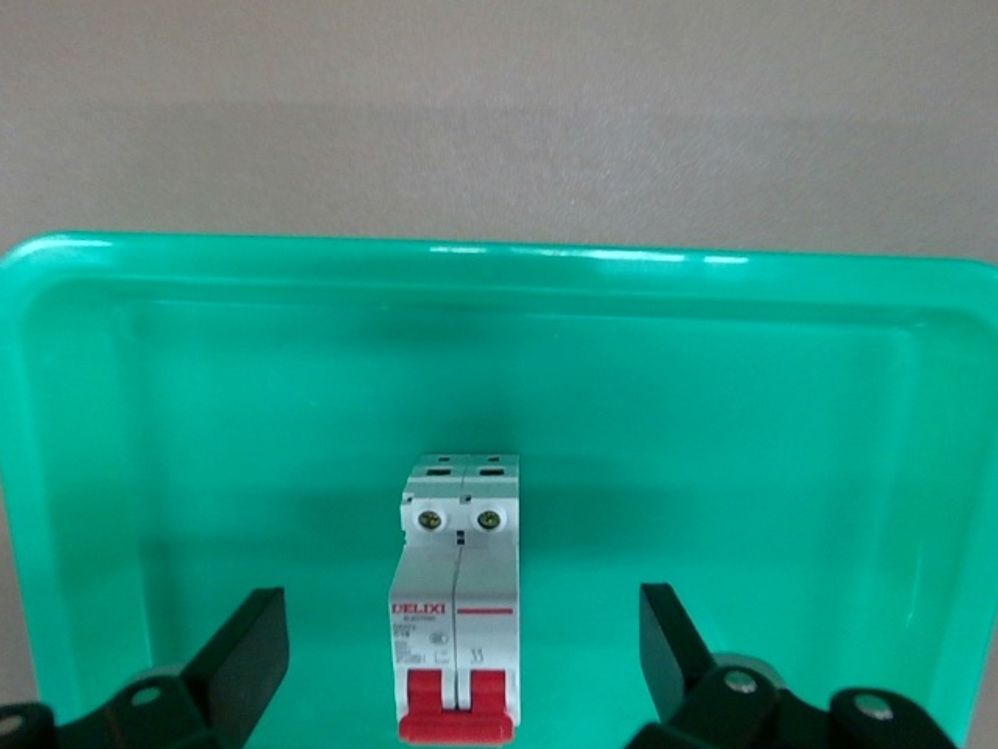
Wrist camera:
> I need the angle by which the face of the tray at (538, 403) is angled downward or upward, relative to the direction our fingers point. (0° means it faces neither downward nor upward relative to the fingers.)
7 degrees down
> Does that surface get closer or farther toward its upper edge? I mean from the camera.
closer
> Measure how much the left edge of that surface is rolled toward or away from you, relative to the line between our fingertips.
2 degrees away
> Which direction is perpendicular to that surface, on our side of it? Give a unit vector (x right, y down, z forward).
[-0.03, 0.23, -0.97]
